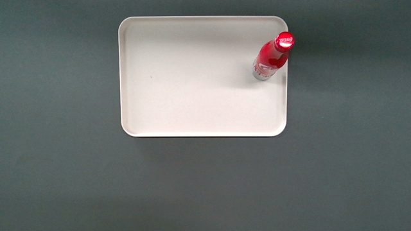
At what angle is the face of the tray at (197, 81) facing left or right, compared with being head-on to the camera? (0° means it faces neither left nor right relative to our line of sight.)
Left by 3°.
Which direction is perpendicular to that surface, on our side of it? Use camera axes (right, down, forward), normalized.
[-0.02, -0.05, -1.00]
